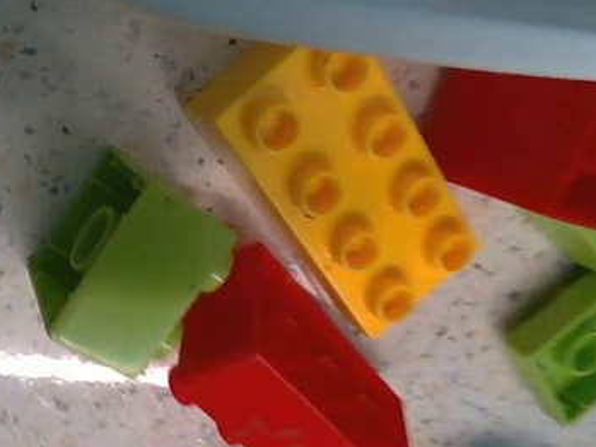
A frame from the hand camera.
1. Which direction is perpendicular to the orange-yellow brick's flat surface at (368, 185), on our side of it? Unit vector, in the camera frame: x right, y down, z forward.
x=0.44, y=0.30, z=-0.84
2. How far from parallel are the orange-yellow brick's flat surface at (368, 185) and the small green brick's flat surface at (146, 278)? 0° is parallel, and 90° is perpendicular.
0 degrees
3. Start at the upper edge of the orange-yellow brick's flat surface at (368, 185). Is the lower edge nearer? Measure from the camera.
no
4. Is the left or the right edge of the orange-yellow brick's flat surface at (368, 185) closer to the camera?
the left edge
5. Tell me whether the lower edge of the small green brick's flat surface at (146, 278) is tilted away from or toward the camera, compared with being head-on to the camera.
away from the camera
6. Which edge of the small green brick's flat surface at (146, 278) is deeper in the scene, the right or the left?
the right edge
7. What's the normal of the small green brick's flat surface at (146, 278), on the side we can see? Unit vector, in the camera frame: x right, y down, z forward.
x=0.44, y=0.30, z=-0.85
